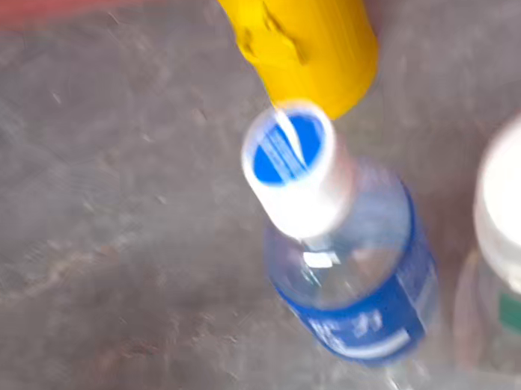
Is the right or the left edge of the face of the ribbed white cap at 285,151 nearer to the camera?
Right

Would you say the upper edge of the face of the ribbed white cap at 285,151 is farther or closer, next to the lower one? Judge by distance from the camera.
Farther

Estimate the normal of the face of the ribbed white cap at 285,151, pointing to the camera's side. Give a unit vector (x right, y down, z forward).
[-0.45, -0.49, -0.75]

